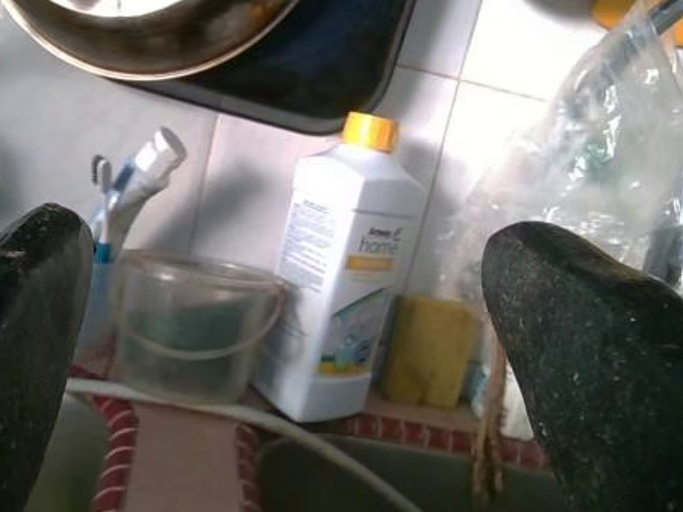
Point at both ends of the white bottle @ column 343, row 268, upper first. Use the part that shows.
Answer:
column 381, row 118 and column 304, row 423
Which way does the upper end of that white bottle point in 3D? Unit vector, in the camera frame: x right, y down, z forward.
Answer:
[0.24, -0.96, -0.15]
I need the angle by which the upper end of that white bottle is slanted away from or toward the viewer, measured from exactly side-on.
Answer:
Toward by 11 deg
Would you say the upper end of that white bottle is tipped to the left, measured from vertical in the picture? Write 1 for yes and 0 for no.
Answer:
0
